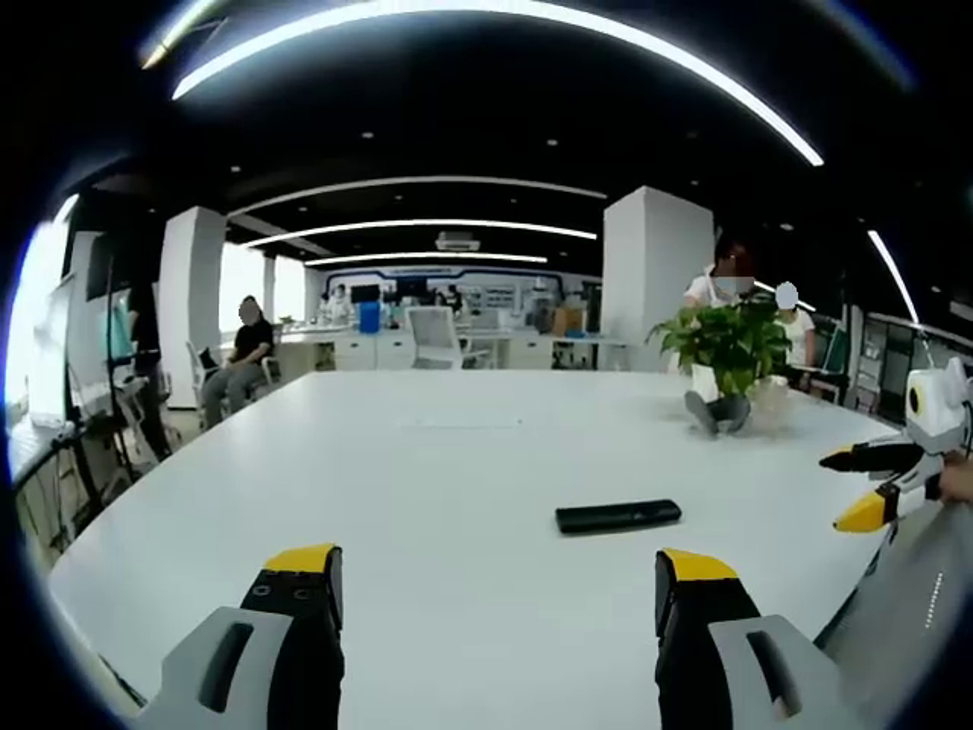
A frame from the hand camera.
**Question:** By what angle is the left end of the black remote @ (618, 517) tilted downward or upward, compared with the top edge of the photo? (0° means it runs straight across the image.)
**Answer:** 6 deg downward.

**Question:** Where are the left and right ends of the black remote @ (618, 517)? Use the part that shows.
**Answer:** (555, 521) and (680, 509)

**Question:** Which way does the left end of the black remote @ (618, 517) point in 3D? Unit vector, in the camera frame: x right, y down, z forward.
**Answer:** x=-1.00, y=-0.02, z=0.02

